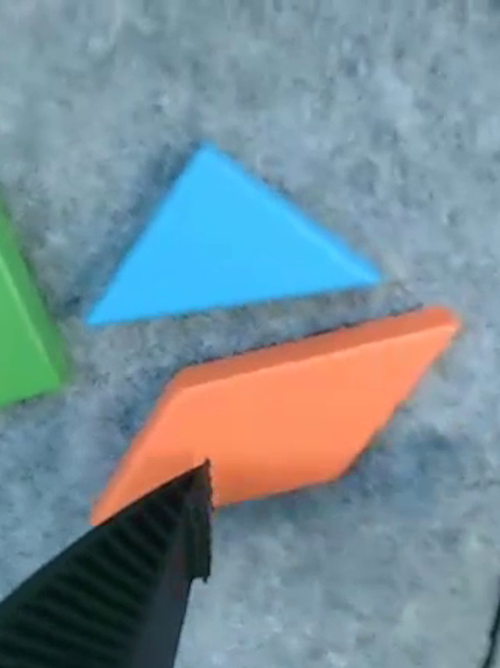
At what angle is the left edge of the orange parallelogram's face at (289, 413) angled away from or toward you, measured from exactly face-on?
toward me by 5 degrees
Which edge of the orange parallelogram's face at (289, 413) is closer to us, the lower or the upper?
the upper edge
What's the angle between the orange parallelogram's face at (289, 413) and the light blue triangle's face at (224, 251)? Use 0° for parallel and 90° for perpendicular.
2 degrees
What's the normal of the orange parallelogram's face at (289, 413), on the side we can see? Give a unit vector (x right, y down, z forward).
x=0.02, y=0.40, z=-0.92
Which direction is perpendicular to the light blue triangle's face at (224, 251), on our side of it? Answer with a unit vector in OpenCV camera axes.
x=-0.01, y=0.37, z=-0.93
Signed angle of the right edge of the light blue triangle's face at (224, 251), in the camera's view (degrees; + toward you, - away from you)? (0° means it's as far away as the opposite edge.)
2
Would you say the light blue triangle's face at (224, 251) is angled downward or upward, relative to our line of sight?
downward
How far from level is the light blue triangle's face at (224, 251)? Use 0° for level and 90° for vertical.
2 degrees
